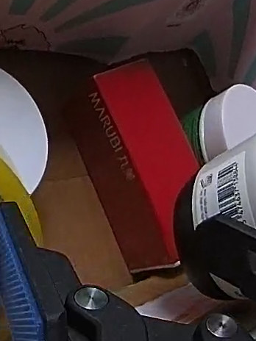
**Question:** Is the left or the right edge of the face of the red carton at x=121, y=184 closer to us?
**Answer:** Right

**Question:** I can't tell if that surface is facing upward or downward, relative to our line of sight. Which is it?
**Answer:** Down

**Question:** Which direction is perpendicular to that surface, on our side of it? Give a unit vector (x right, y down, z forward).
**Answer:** [-0.67, 0.31, -0.68]

